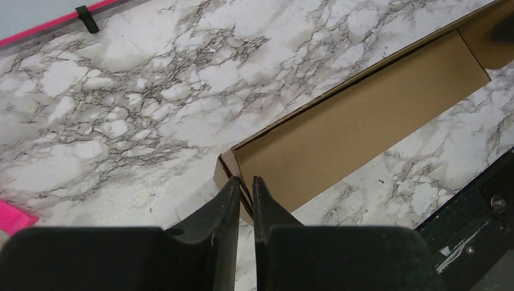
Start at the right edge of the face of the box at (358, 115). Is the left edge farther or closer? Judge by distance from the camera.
Closer
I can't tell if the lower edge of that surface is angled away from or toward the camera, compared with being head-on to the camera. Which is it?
Toward the camera
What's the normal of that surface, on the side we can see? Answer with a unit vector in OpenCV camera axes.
(0.16, -0.14, -0.98)
